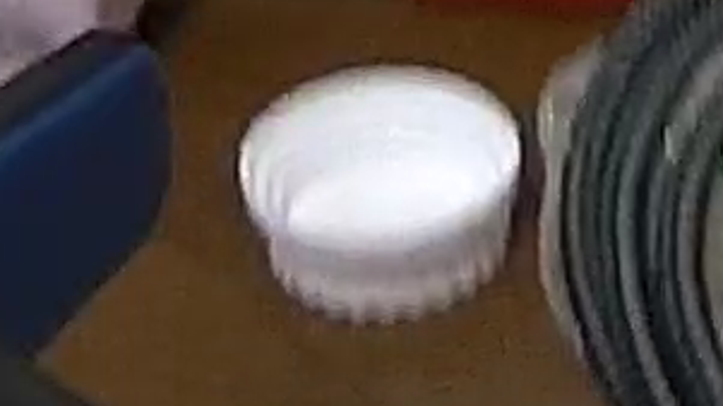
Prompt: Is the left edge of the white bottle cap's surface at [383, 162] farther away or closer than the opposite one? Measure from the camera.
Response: farther away

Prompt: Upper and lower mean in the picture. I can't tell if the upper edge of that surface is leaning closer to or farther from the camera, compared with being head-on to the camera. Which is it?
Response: farther from the camera

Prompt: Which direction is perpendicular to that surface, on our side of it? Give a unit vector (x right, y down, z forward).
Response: (-0.12, -0.74, -0.67)

